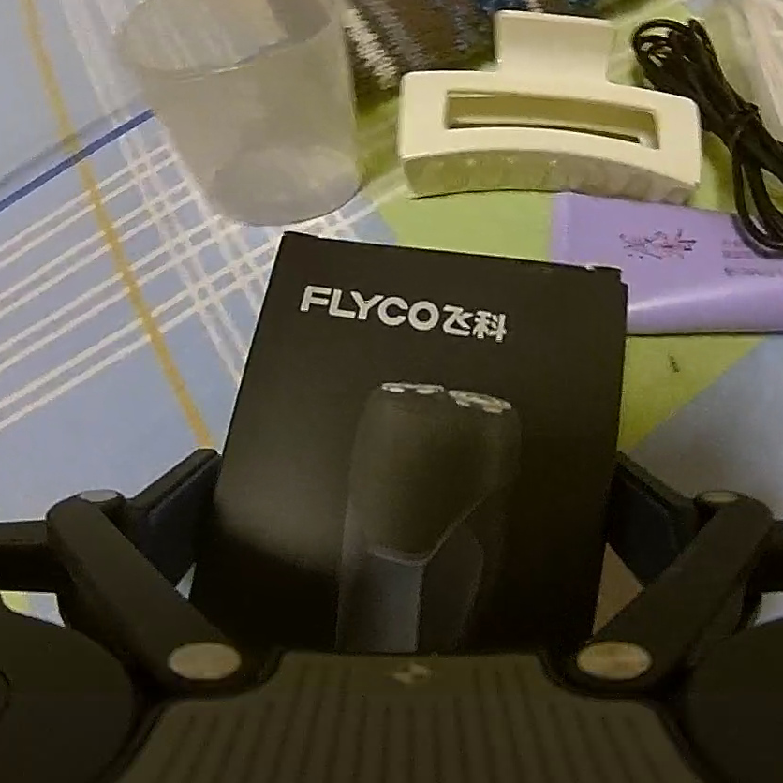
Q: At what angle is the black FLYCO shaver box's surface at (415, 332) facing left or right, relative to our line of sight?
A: Left by 1°.
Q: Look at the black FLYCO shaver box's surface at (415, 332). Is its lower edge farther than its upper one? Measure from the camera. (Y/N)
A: N
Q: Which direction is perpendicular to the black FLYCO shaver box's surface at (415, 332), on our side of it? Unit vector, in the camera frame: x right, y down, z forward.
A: (-0.05, -0.25, -0.97)
